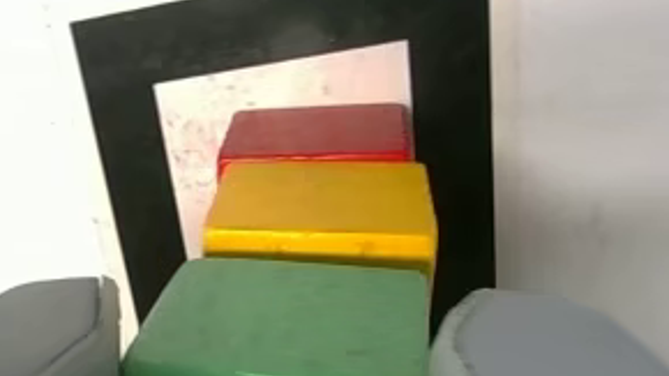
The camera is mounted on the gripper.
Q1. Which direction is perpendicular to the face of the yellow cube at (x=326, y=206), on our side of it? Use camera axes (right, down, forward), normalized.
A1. [0.02, -0.94, -0.33]

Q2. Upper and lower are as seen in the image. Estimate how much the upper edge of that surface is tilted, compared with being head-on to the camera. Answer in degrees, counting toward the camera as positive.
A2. -69

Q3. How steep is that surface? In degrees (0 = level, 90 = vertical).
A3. 90°

